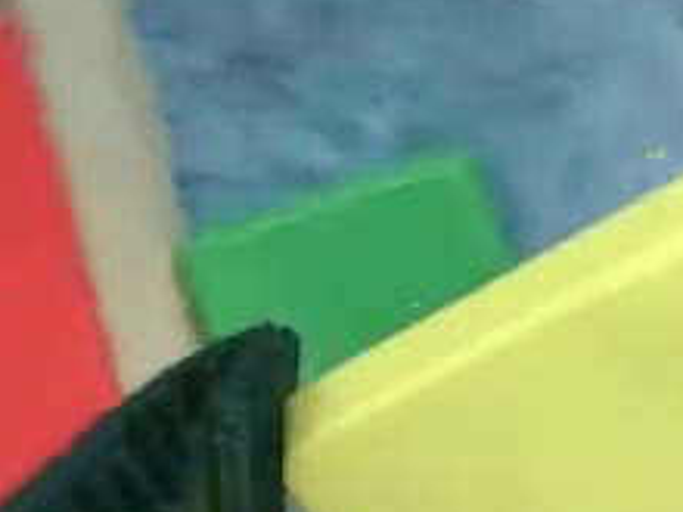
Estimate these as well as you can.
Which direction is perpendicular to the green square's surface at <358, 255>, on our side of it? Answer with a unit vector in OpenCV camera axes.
x=-0.19, y=0.27, z=-0.94
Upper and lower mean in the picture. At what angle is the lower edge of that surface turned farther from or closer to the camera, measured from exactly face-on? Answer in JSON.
{"direction": "farther", "degrees": 16}
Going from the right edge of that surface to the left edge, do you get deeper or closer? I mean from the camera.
deeper
